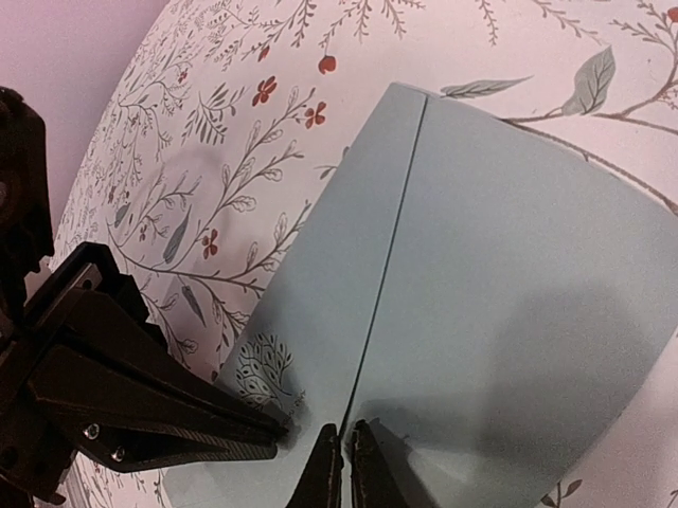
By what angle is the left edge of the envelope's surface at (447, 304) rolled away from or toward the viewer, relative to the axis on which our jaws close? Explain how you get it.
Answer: Normal (right, down, forward): (-0.58, -0.21, -0.78)
Line between the fingertips: (1.00, -0.02, -0.01)
Result: 35 degrees away from the viewer.
